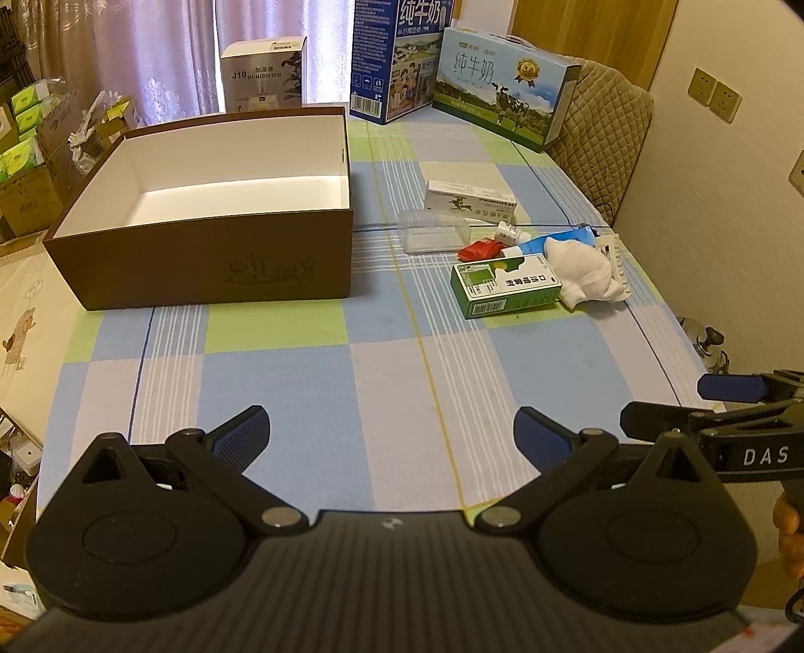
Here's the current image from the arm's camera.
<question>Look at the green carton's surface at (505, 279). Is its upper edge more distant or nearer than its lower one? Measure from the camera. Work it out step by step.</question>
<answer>Normal (right, down, forward): x=0.01, y=-0.60, z=-0.80
Result: more distant</answer>
